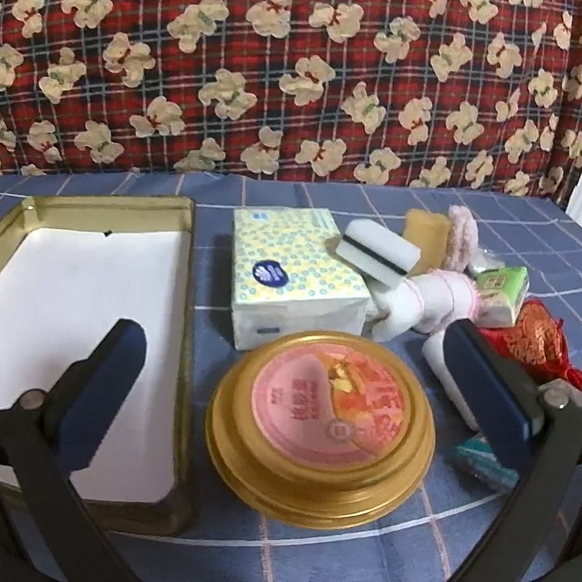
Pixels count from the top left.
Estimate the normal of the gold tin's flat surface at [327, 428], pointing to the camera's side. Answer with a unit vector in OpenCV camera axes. [0.11, -0.77, -0.64]
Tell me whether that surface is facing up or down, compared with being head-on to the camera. Up.
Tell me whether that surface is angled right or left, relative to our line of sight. Right.
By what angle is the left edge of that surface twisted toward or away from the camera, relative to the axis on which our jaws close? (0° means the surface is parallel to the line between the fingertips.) Toward by 6 deg.
